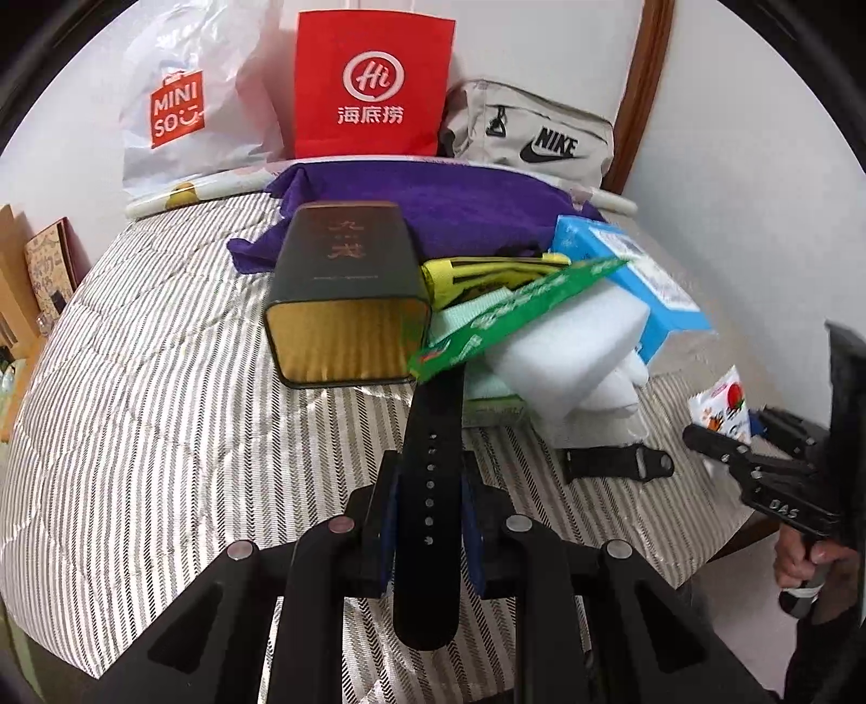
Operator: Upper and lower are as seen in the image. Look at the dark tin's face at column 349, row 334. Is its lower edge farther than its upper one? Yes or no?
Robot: yes
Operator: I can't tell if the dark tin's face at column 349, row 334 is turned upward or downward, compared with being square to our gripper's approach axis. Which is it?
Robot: downward
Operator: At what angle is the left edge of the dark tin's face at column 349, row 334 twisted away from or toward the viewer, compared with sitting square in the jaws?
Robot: 12° toward the viewer
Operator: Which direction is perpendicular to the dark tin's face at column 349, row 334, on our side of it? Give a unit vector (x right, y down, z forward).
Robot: x=0.23, y=0.73, z=-0.65
